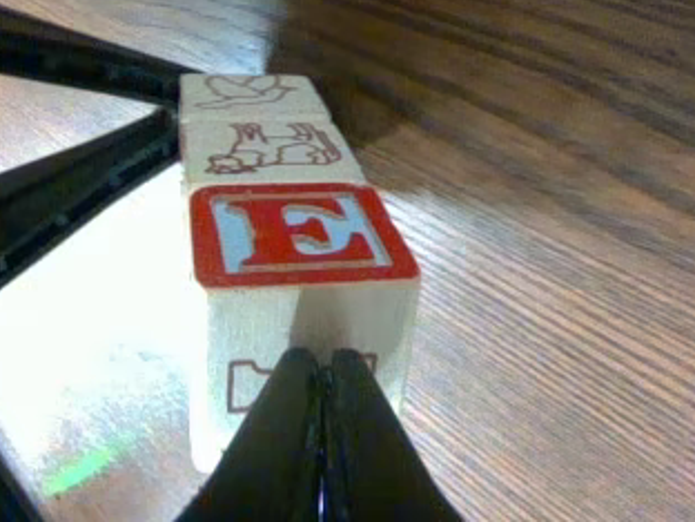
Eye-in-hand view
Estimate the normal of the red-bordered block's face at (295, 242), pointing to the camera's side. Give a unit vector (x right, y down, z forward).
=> (0.07, -0.83, -0.55)
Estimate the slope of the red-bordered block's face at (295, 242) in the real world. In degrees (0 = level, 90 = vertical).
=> 87 degrees
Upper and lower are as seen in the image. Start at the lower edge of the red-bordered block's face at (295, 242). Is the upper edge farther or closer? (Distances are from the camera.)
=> farther
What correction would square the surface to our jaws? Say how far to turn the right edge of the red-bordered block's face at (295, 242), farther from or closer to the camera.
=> turn it closer to the camera by 3 degrees
